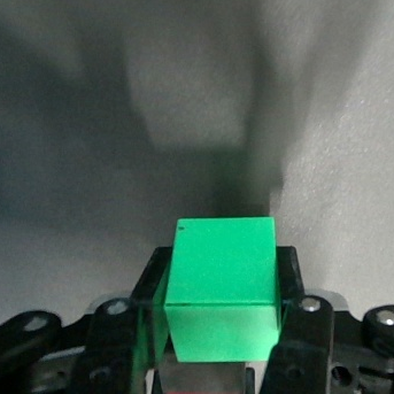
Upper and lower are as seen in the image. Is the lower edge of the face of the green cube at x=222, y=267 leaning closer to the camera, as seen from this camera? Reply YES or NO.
YES
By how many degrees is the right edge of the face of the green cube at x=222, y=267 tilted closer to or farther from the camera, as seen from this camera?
2° closer to the camera
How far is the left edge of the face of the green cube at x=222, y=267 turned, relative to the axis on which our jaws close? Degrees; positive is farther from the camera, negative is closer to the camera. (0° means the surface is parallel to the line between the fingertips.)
-2
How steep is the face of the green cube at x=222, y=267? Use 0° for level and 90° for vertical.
89°
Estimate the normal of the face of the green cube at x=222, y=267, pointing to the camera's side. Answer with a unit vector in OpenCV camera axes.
(-0.06, -0.73, -0.69)
